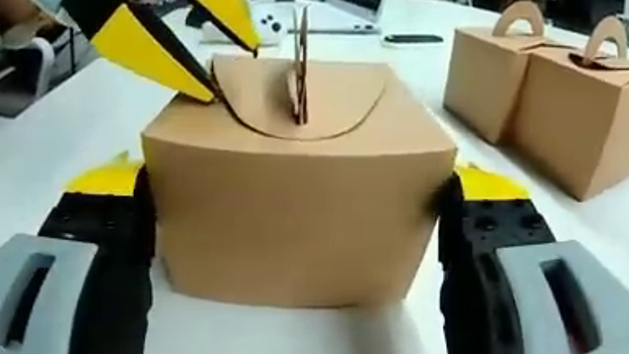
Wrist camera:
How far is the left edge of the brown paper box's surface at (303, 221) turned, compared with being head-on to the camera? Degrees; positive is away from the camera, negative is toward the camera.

-1

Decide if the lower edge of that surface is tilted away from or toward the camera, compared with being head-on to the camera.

away

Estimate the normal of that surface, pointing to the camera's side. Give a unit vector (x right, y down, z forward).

x=0.04, y=0.58, z=-0.82

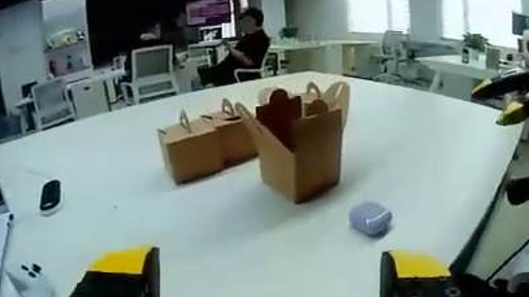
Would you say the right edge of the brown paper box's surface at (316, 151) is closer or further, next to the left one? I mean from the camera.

further

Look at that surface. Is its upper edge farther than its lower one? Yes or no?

no

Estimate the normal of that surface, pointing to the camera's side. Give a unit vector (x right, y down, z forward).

x=0.53, y=0.32, z=-0.79

